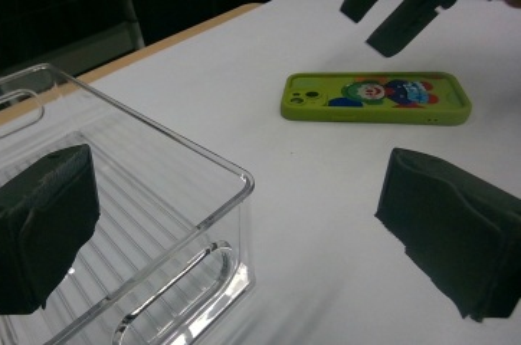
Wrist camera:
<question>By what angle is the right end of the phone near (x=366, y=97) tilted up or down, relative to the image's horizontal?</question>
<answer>1° down</answer>
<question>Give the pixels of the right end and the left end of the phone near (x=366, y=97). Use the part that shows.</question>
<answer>(x=473, y=98) and (x=281, y=96)</answer>
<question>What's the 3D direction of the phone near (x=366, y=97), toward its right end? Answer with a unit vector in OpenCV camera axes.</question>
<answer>(0.98, 0.08, -0.16)</answer>
